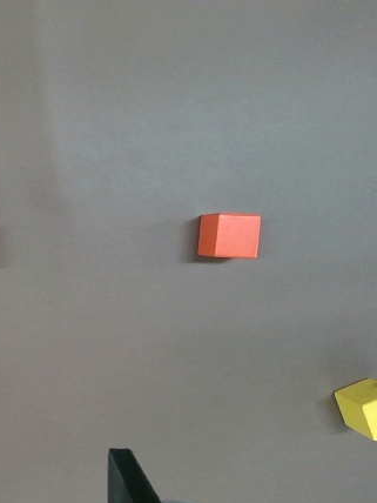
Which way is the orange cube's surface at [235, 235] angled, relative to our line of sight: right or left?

right

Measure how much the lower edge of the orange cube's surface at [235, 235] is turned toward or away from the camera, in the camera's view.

toward the camera by 2°

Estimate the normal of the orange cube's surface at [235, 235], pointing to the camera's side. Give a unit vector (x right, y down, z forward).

x=0.36, y=0.00, z=-0.93

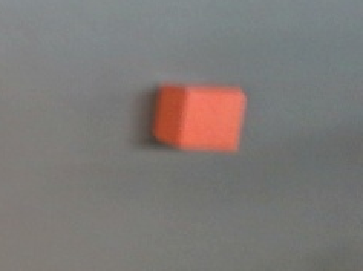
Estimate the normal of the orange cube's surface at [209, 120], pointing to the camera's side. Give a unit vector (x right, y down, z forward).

x=0.45, y=0.14, z=-0.88

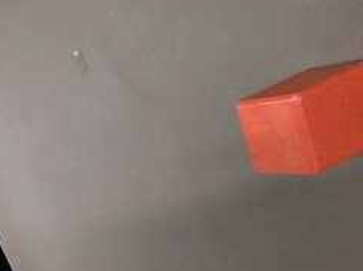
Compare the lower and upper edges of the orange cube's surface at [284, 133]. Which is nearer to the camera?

the upper edge

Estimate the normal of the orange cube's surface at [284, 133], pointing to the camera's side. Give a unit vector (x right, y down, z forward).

x=-0.72, y=0.40, z=-0.57

